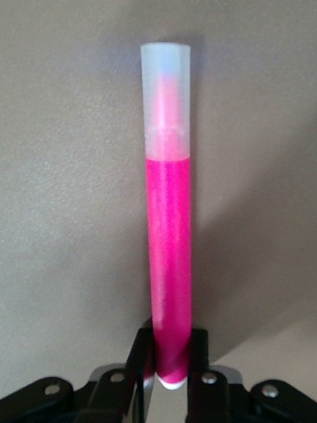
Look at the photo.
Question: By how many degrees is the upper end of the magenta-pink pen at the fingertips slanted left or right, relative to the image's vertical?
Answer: 2 degrees left

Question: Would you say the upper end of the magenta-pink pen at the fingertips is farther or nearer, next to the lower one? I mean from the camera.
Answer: nearer

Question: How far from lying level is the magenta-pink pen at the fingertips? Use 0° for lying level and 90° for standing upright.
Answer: 1 degree

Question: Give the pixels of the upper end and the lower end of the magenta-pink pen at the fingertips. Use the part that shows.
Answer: (163, 43) and (173, 388)

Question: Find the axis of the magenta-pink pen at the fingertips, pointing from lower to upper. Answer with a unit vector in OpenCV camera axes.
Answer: x=-0.03, y=-0.95, z=-0.30

